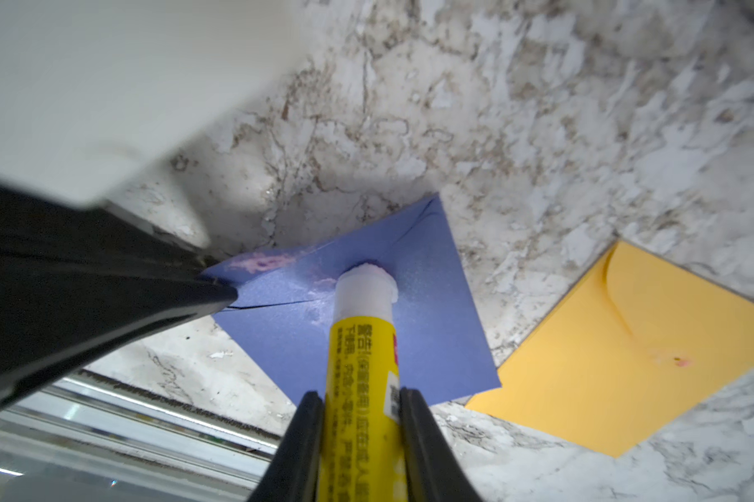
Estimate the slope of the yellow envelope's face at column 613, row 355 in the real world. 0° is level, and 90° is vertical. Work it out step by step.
Normal (right, down, forward): x=0.04, y=0.51, z=-0.86
Up: x=0.06, y=0.50, z=-0.86
Result: 1°
